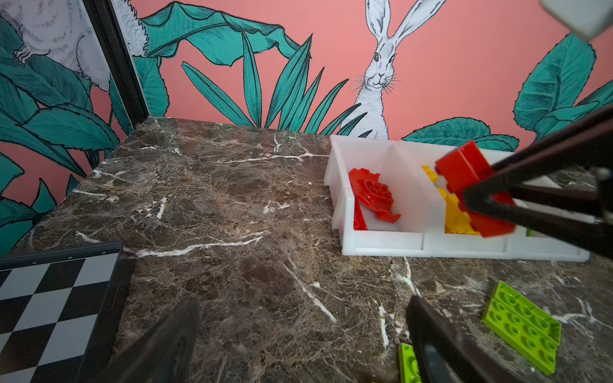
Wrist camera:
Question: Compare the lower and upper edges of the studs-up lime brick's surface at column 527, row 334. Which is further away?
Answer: upper

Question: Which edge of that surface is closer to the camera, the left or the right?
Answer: left

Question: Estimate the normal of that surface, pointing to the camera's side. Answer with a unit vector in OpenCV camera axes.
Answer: x=0.11, y=-0.73, z=-0.68

